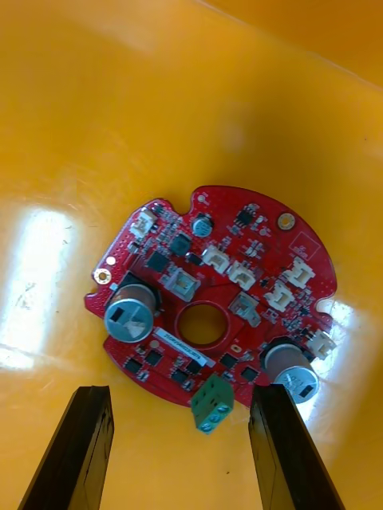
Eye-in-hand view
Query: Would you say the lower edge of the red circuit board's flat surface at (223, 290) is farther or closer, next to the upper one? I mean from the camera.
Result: Farther.
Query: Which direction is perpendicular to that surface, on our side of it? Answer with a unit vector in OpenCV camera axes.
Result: (0.02, 0.28, -0.96)
